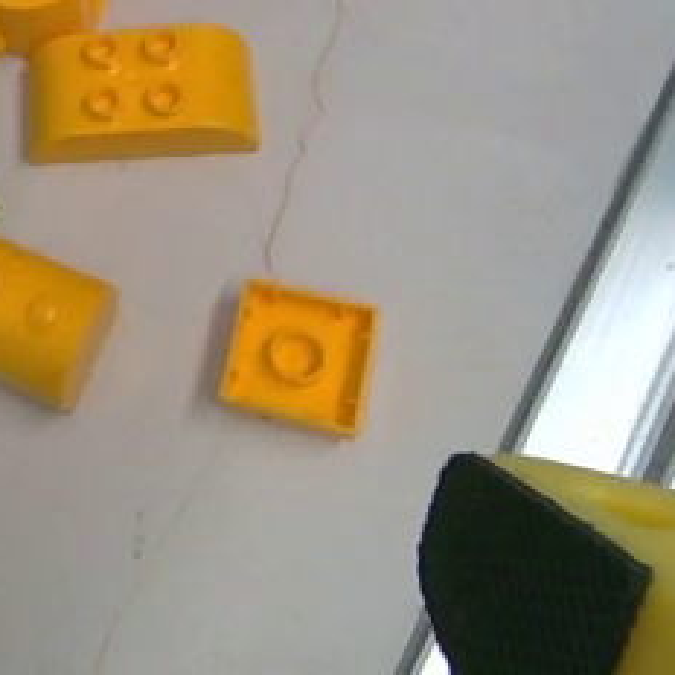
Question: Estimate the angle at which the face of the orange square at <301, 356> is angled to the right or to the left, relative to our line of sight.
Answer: 2 degrees right

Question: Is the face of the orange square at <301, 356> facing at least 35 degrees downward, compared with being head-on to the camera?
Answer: no

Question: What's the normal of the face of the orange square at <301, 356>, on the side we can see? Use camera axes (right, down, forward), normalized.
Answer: x=0.06, y=-0.26, z=-0.96

